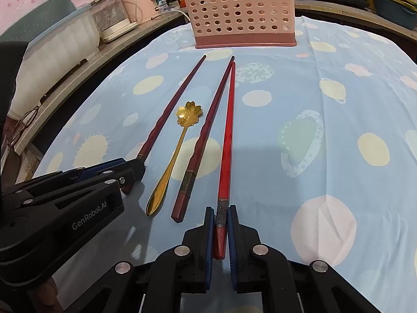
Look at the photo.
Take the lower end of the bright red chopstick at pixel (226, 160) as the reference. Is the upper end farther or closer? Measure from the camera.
Farther

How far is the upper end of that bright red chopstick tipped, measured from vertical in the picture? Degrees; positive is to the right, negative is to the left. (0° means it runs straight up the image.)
5

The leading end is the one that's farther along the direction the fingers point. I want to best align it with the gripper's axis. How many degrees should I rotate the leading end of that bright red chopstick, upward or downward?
Turn it 41 degrees downward

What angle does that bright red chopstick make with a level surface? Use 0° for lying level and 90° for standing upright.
1 degree

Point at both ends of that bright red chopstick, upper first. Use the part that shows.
(234, 60) and (217, 259)

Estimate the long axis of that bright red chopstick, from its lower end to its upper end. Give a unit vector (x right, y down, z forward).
[0.12, -0.80, 0.59]

